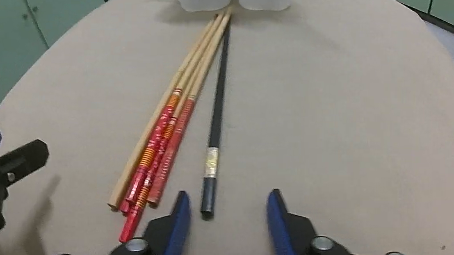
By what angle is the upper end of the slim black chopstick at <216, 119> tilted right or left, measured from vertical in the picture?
7 deg right
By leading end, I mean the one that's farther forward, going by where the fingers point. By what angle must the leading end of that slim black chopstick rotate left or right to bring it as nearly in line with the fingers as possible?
turn it 4 deg left
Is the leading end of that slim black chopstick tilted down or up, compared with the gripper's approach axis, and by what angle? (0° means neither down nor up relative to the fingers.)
35 deg up
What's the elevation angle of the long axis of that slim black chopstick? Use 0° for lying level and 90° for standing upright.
1 deg
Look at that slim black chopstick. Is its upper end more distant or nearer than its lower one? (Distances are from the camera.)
more distant
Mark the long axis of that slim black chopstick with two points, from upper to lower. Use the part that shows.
<228, 20> and <206, 219>
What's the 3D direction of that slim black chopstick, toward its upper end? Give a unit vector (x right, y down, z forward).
[0.06, -0.75, 0.66]
